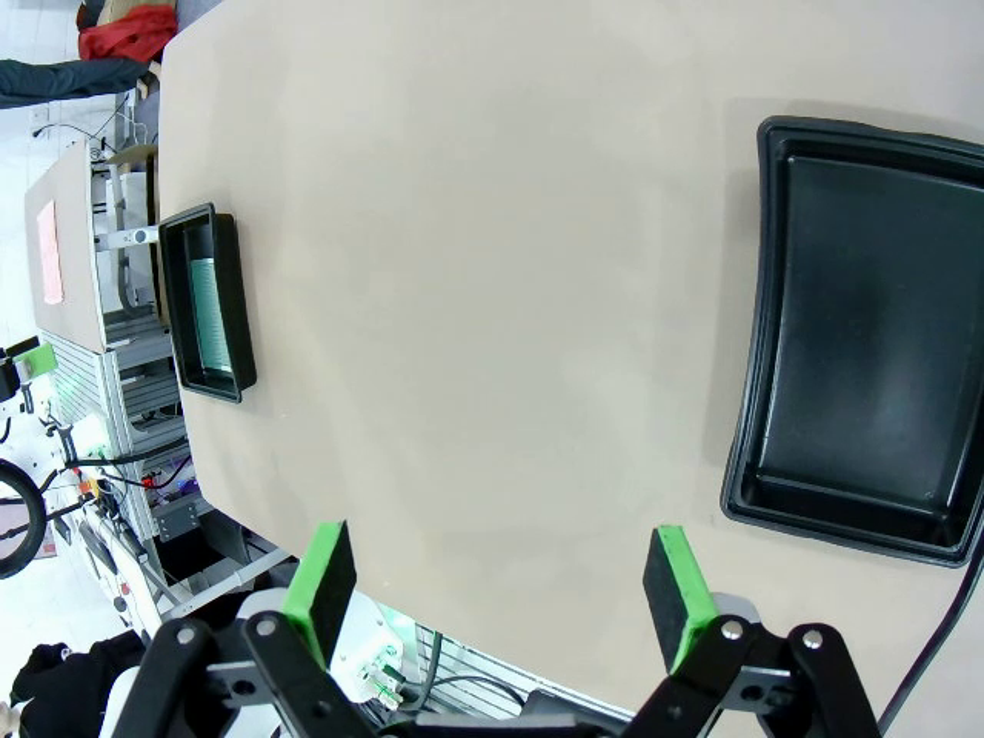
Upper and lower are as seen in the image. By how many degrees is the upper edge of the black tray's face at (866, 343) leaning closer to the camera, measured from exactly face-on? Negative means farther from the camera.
11
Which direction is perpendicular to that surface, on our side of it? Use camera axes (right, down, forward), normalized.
(-0.54, 0.23, -0.81)
